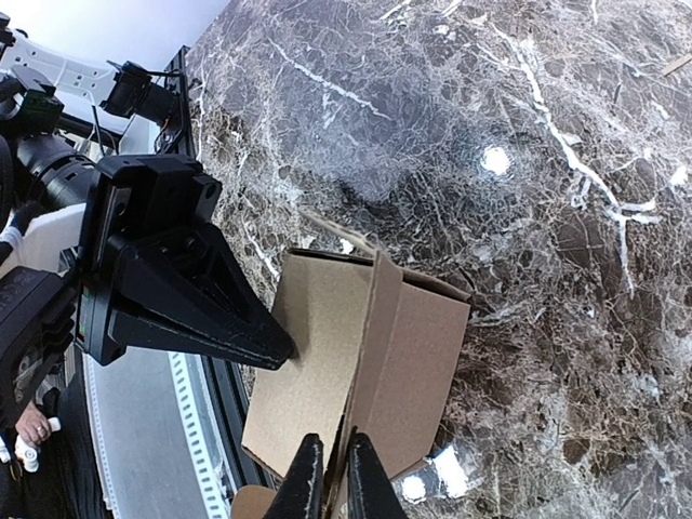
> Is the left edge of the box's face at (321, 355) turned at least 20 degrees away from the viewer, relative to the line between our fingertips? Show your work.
Normal (right, down, forward): [-0.63, -0.20, -0.75]
Line between the fingertips: [1.00, -0.01, 0.02]
Result: Yes
